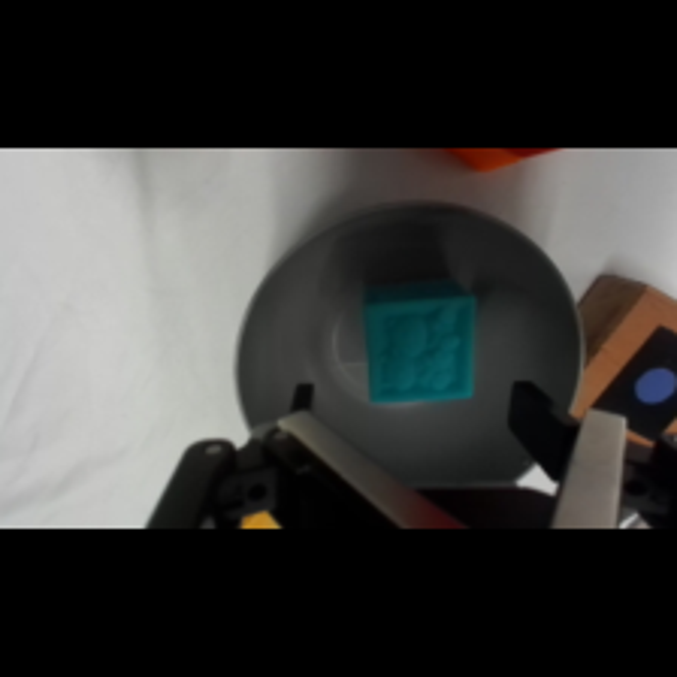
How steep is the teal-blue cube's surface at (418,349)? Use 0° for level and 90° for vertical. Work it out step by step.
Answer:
Normal (right, down, forward): [-0.05, 0.25, -0.97]
Up: [-0.01, 0.30, -0.95]
Result: 4 degrees.
